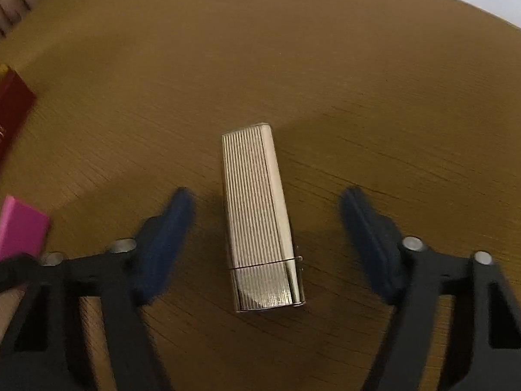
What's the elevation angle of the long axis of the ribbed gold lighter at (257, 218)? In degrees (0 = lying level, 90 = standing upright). 1 degree
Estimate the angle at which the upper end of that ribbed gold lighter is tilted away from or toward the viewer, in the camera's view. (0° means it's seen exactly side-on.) 19 degrees away
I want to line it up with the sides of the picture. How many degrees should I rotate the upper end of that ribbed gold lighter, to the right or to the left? Turn it 7 degrees right
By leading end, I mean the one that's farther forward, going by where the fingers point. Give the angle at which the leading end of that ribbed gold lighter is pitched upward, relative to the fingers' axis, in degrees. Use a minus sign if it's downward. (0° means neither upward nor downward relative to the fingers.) 38
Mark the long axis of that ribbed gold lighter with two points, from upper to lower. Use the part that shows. (246, 125) and (269, 310)
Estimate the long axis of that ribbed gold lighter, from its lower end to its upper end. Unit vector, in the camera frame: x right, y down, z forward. x=-0.12, y=-0.93, z=0.36
